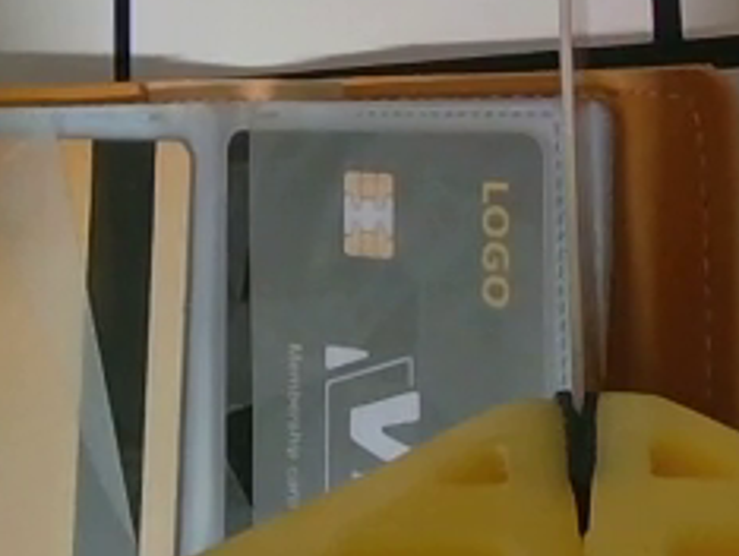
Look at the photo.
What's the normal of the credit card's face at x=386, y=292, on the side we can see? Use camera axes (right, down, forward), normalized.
(-0.64, 0.11, -0.76)
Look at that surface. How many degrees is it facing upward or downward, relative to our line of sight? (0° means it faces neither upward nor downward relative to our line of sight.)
9° downward
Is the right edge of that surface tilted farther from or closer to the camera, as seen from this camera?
Closer to the camera
